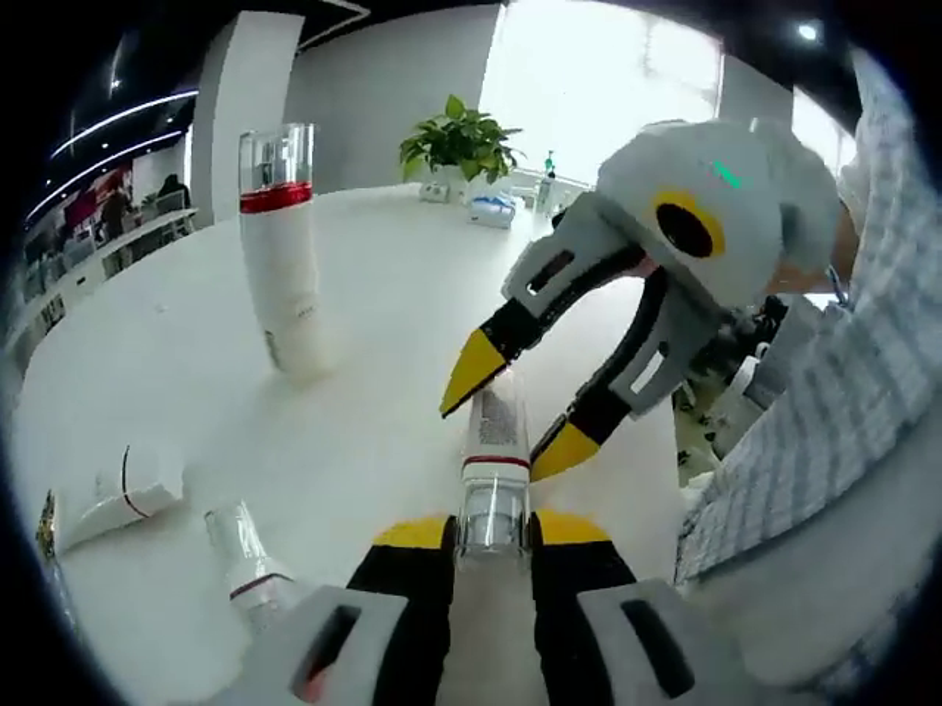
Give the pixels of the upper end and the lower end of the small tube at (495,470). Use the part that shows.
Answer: (496,370) and (494,569)
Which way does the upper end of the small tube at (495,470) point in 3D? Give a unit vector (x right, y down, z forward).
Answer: x=0.07, y=-0.51, z=0.86
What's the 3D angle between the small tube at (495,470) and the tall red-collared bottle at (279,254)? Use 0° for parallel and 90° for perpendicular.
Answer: 90°.
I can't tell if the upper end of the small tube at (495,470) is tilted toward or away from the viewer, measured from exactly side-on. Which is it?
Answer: Away.
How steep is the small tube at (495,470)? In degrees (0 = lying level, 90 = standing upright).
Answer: 4°.
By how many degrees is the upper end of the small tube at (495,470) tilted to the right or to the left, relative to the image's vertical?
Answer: 1° right.
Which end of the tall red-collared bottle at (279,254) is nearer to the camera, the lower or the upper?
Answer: Upper.
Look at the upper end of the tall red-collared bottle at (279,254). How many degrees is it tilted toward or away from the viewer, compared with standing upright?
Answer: 4° away.
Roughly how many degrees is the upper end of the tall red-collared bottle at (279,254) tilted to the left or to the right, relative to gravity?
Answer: 1° right.
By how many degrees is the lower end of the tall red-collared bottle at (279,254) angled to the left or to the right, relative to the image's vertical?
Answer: 4° right.
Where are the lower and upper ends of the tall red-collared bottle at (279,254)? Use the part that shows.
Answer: (301,382) and (281,125)
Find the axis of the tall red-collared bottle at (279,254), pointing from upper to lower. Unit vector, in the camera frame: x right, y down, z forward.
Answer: x=-0.10, y=0.85, z=0.52
